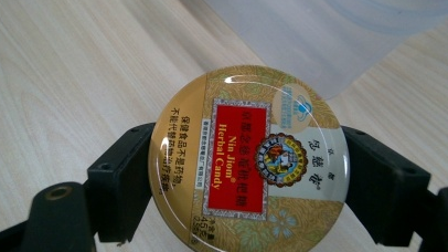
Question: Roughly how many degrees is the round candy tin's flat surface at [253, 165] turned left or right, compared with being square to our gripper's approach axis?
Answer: Left by 2 degrees.

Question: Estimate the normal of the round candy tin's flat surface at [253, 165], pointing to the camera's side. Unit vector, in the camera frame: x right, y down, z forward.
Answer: (0.00, -0.23, -0.97)

